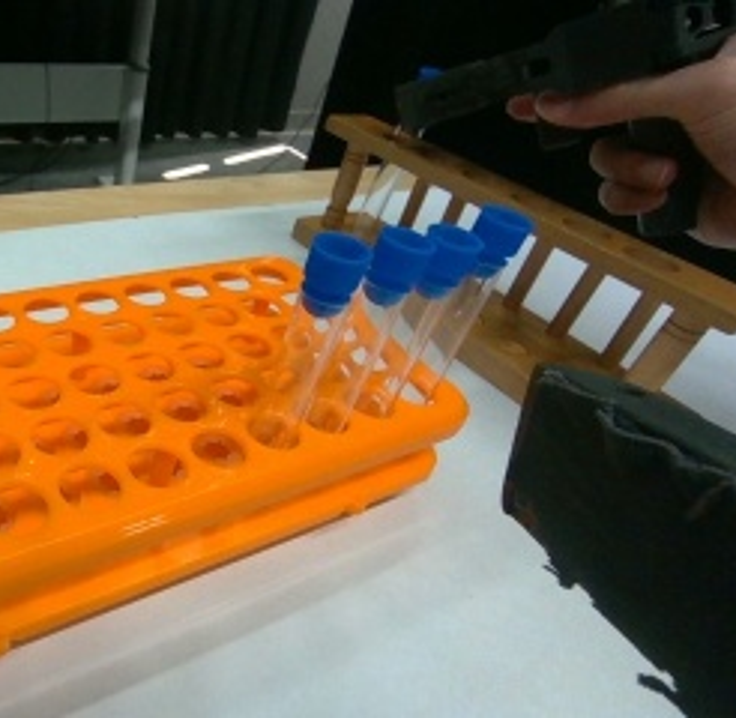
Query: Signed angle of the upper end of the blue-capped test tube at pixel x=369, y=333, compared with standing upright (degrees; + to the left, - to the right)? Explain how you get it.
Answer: Ends: upper x=410, y=229; lower x=329, y=432
Axis, lower to upper (right, down, forward): [0.30, -0.77, -0.56]
Up: [0.32, -0.79, -0.51]
Result: 1
